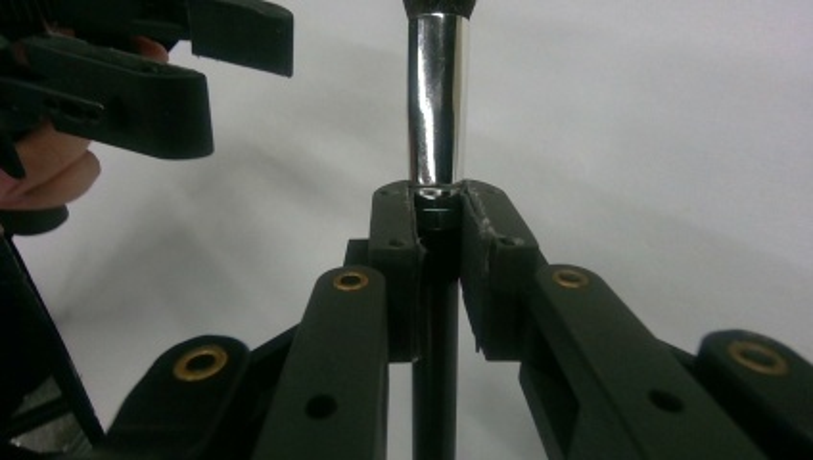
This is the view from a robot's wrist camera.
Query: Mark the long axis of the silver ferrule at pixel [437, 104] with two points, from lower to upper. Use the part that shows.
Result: [435, 185] and [440, 14]
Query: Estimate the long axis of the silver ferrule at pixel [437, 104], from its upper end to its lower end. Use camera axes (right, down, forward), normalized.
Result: x=-0.01, y=0.97, z=0.24
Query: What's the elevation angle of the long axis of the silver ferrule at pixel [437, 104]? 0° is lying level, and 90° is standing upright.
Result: 37°
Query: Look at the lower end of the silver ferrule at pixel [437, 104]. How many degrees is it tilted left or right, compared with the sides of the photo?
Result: 2° left
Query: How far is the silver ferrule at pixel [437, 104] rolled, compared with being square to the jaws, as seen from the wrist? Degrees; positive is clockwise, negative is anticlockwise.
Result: 0
